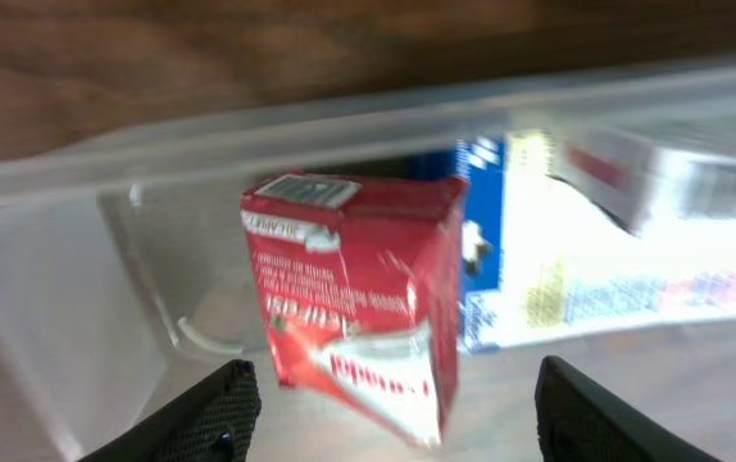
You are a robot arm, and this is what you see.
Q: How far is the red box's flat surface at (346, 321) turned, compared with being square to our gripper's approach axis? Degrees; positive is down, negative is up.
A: 1
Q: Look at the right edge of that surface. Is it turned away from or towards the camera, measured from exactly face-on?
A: towards the camera
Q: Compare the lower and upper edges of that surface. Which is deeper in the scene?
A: the lower edge
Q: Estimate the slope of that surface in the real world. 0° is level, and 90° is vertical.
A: 32 deg
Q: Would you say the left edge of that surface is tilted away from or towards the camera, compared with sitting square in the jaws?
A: away from the camera
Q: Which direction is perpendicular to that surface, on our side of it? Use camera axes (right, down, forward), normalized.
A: [-0.46, 0.40, -0.79]
